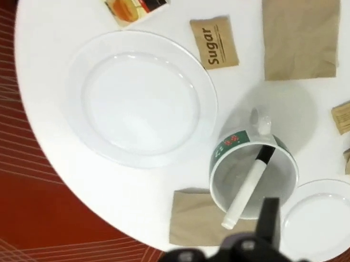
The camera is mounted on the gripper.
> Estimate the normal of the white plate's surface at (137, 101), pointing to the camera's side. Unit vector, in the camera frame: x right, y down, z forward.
(-0.06, 0.37, -0.93)
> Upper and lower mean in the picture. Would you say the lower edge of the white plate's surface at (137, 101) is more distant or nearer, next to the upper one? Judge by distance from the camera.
More distant
